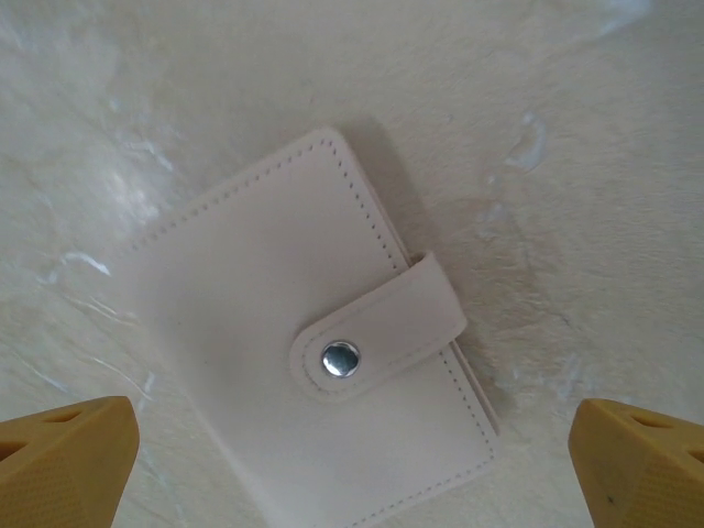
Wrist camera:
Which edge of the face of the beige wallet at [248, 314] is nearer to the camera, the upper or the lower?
upper
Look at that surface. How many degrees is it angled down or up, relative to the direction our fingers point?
up by 17°
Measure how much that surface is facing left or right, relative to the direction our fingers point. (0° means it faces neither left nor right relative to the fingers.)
left by 3°
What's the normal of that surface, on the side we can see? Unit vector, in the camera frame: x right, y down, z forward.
x=-0.05, y=0.18, z=-0.98
